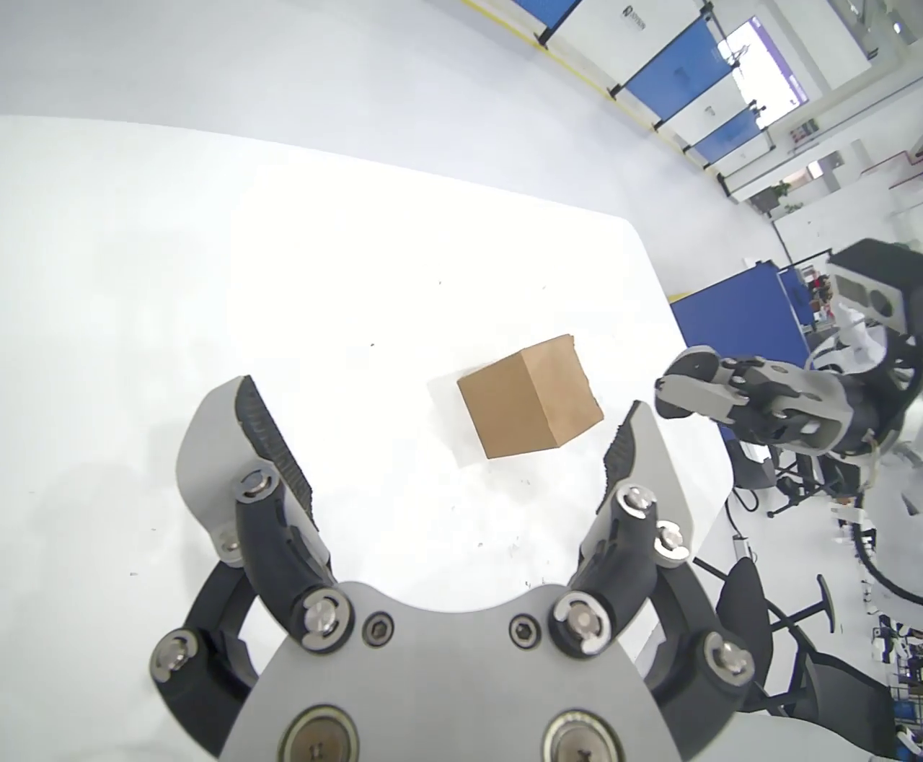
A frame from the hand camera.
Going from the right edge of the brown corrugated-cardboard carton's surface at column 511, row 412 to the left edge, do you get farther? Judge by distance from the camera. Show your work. Normal (right, down, forward): x=-0.69, y=0.24, z=-0.69
Result: yes
